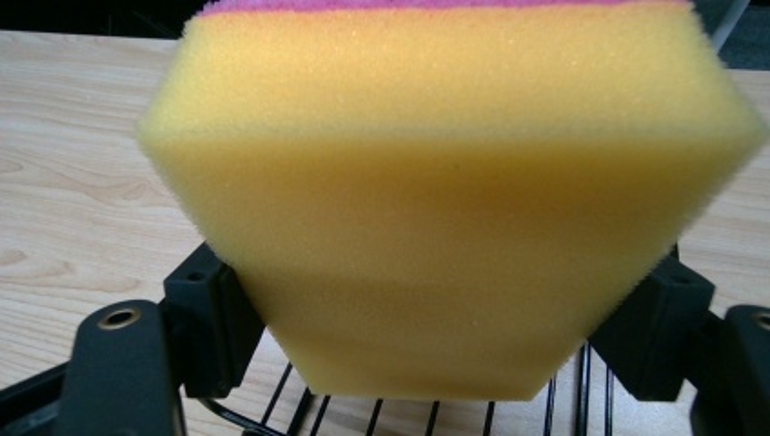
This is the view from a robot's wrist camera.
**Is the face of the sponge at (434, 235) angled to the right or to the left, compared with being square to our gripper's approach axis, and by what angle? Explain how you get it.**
Normal (right, down, forward): (-0.07, 0.78, -0.62)
Fingers: (-0.01, -0.31, 0.95)
Result: 5° left

